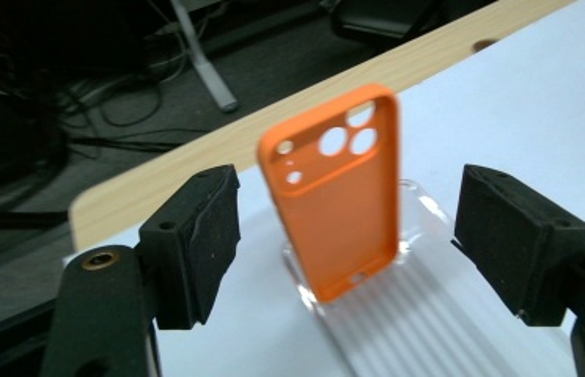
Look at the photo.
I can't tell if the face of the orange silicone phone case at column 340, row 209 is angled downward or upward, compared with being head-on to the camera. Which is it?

down

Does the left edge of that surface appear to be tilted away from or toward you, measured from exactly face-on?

toward

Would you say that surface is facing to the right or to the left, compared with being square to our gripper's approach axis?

right

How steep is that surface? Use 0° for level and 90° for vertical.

79°

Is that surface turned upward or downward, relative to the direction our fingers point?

down

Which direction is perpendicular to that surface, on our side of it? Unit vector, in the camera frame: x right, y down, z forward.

[0.40, 0.56, -0.73]

